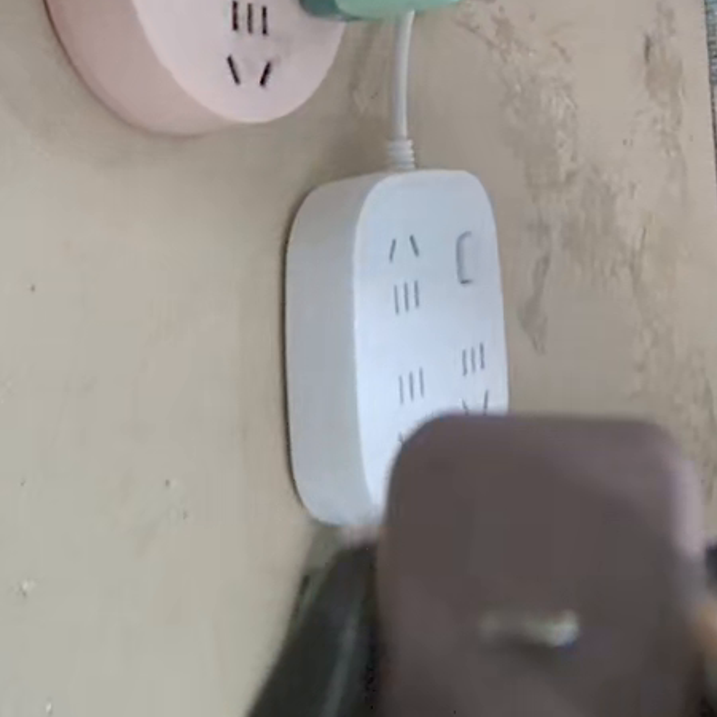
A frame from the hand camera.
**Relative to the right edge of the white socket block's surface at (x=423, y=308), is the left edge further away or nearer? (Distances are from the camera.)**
nearer

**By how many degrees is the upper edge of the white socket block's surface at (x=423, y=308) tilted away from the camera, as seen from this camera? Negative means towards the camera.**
3

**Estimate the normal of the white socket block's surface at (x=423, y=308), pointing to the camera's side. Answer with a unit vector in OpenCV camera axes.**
(0.82, 0.00, -0.58)

